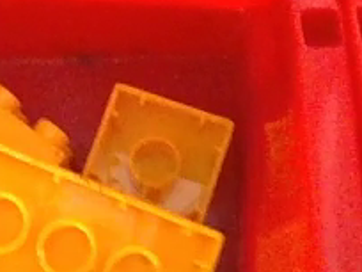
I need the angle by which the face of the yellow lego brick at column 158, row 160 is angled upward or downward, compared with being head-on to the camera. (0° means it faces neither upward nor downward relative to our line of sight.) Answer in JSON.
{"direction": "up", "degrees": 8}
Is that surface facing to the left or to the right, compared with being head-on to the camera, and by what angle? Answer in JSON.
{"direction": "left", "degrees": 4}
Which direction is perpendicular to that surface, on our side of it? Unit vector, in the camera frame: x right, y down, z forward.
[-0.03, -0.17, -0.98]
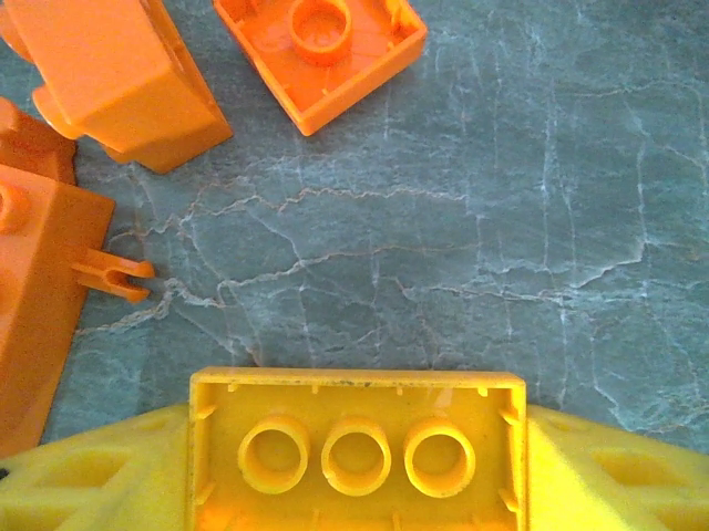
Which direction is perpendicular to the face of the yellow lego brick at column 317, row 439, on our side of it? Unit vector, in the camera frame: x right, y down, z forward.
[-0.01, -0.02, -1.00]
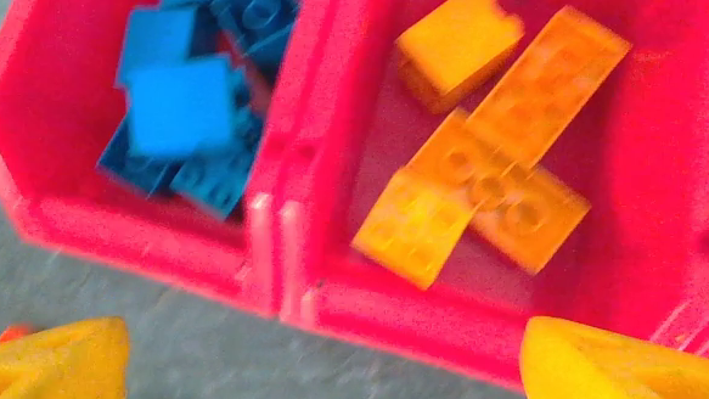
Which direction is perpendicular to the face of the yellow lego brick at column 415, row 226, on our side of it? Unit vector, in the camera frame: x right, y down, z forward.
[-0.05, -0.05, -1.00]
